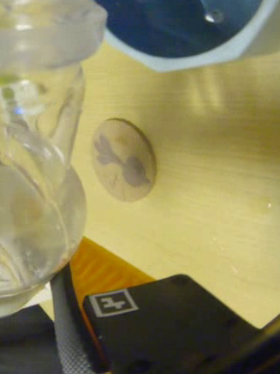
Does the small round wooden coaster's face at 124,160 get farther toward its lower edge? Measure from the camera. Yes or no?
yes

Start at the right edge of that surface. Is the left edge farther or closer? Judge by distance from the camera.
farther

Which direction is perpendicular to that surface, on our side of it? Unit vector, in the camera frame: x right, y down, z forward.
x=-0.69, y=0.34, z=-0.63

